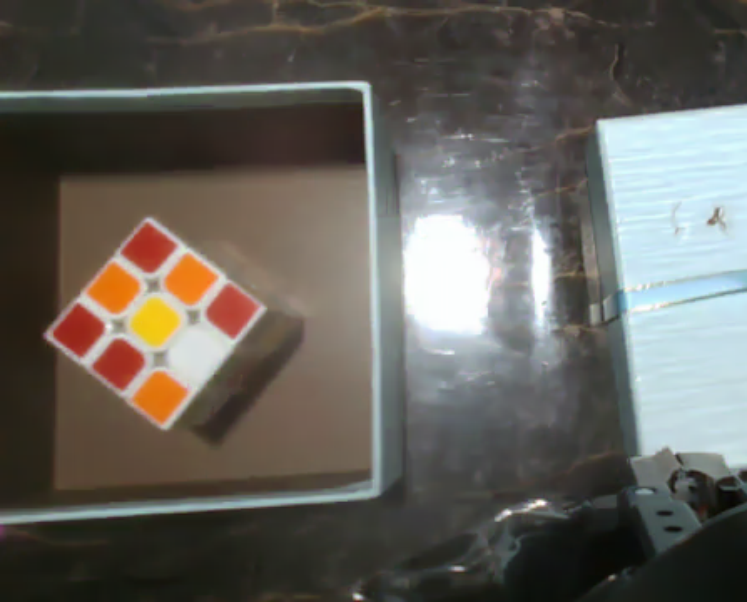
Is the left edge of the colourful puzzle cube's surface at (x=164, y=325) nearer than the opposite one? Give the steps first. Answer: Normal (right, down, forward): (-0.17, -0.16, -0.97)
Result: no
